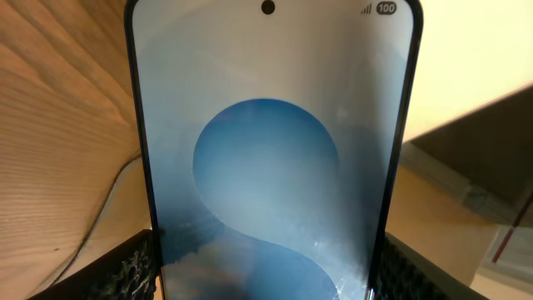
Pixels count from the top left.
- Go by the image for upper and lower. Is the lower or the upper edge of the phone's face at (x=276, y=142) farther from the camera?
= lower
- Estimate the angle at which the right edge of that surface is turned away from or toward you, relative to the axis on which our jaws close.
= 2° toward
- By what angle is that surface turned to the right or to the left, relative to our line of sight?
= 1° left
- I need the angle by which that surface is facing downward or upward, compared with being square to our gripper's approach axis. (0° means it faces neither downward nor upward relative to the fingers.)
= 9° up
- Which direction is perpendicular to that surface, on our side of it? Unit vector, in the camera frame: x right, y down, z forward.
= (-0.05, 0.29, -0.96)
